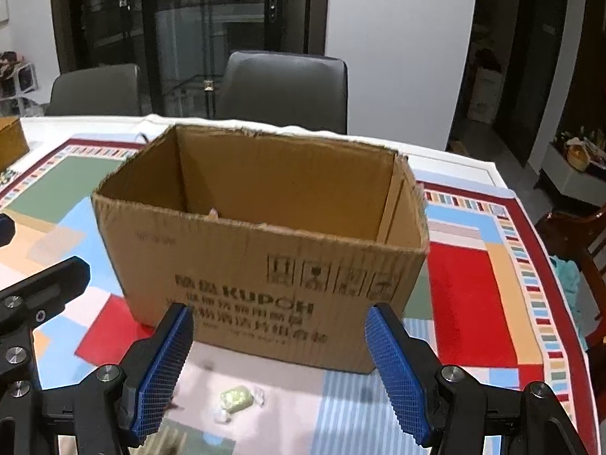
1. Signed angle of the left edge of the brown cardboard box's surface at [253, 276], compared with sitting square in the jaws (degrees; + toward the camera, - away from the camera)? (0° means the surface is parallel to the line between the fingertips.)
-13
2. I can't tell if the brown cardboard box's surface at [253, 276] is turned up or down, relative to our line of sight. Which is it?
down
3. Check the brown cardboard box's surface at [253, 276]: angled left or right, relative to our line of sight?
left
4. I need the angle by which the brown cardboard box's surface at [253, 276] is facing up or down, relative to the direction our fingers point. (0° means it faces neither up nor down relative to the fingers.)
22 degrees down
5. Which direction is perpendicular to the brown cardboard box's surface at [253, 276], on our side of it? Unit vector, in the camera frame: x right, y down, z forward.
(-0.16, 0.60, -0.78)
